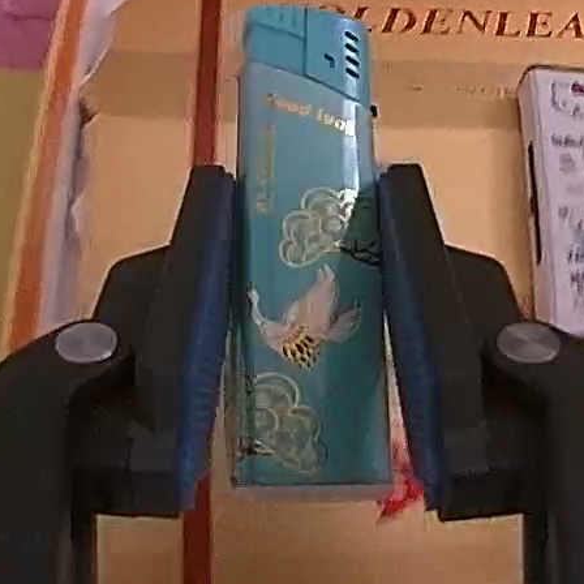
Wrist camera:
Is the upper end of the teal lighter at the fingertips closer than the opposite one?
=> No
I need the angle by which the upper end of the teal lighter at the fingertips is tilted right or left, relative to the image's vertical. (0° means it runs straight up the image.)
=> Left by 2°
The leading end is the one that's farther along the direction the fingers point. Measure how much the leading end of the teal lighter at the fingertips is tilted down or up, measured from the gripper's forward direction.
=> Up by 40°
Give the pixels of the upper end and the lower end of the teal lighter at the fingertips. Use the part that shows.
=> x=301, y=5 and x=315, y=494
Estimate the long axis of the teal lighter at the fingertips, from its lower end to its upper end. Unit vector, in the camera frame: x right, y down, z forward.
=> (-0.02, -0.98, 0.21)
